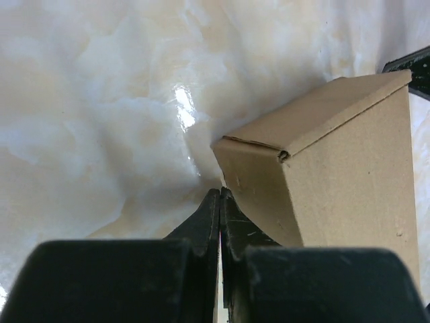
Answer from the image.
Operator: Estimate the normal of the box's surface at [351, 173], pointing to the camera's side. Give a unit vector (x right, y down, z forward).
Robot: (0.47, 0.18, -0.86)
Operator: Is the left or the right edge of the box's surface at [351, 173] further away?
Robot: right
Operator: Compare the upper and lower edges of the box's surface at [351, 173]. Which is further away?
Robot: lower
